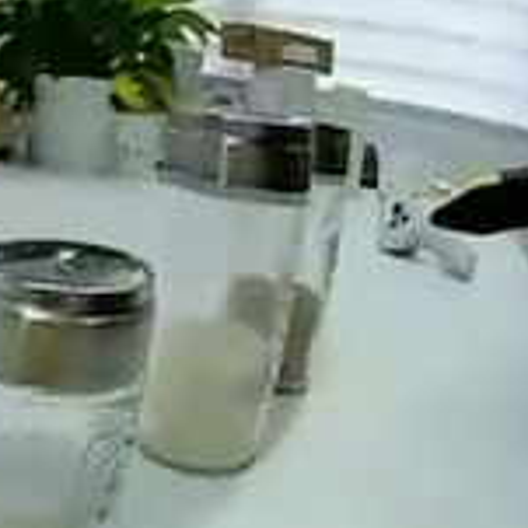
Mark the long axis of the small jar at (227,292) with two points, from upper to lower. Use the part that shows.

(245,111) and (190,470)

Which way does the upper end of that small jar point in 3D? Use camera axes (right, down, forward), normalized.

[0.15, -0.97, -0.20]

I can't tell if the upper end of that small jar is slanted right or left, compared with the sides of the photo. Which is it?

Right.

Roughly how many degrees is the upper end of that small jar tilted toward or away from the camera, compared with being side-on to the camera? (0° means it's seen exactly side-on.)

Toward by 15°.

